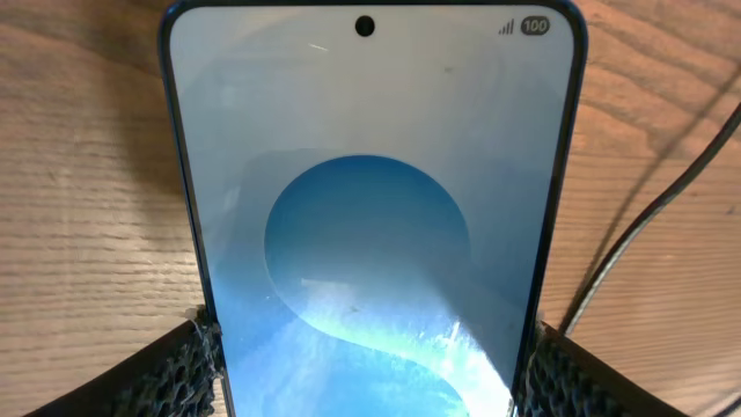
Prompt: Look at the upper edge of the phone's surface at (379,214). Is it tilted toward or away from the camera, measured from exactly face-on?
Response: toward

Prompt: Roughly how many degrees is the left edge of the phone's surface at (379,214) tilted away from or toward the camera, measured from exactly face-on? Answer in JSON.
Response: {"direction": "away", "degrees": 1}

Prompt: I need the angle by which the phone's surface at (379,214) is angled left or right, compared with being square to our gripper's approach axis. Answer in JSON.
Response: {"direction": "left", "degrees": 2}

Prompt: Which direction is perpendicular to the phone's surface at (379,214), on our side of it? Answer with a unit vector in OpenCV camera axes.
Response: [-0.04, 0.35, -0.93]

